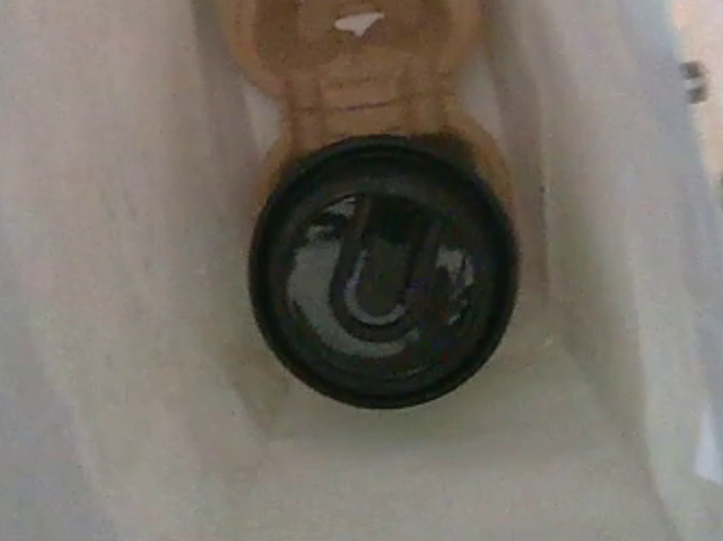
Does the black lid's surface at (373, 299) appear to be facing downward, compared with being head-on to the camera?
Yes
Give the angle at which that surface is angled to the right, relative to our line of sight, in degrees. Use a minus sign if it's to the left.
-7
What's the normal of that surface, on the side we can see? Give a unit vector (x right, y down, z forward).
x=-0.13, y=0.31, z=-0.94
